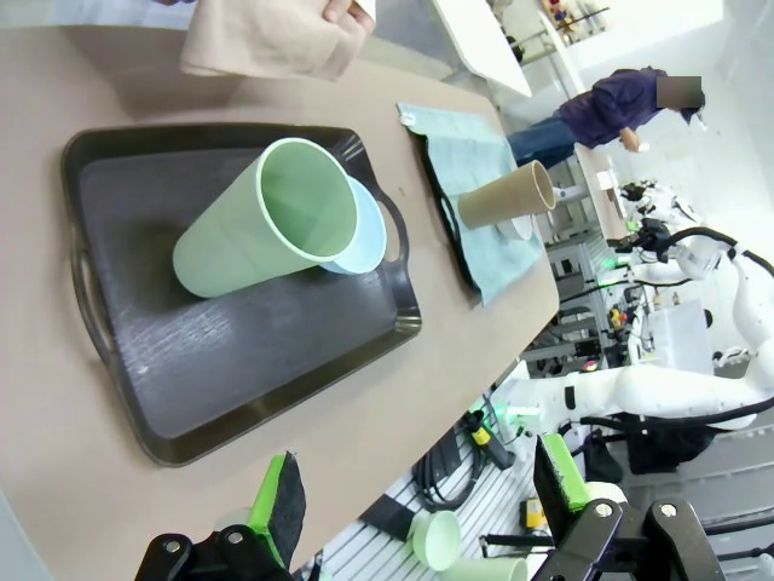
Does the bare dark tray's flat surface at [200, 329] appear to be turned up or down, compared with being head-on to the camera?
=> up
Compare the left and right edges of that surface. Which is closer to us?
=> left
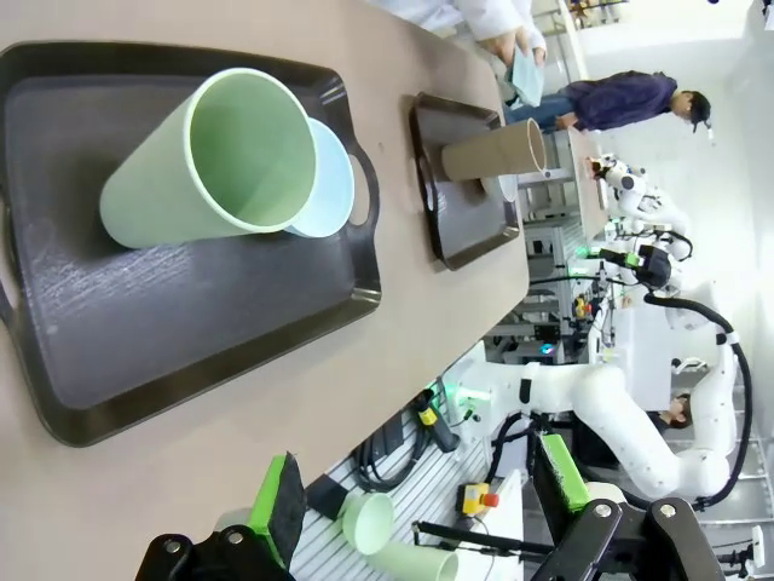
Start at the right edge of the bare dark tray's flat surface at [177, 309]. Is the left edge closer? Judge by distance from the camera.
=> yes
